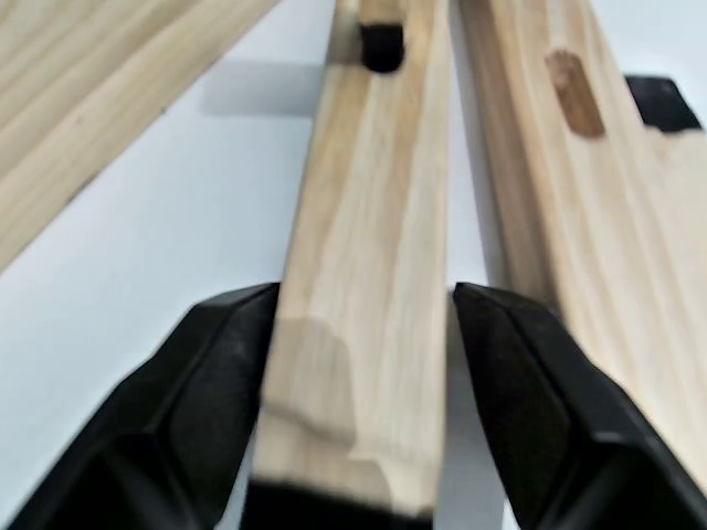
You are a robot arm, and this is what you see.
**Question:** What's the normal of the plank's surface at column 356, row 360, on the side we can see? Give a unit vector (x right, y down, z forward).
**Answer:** x=-0.05, y=-0.43, z=-0.90

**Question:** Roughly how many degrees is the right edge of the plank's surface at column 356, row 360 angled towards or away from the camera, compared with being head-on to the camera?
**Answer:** 2 deg towards

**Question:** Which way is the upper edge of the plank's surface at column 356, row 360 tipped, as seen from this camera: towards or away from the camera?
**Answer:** Away

